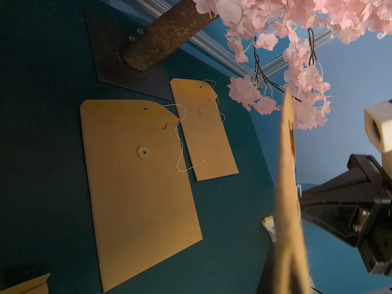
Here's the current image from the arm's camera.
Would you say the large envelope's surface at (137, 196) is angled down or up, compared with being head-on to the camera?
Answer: Up.
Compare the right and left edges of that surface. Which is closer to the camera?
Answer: Left.
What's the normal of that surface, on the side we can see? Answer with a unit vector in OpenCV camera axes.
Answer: [0.70, -0.34, -0.63]
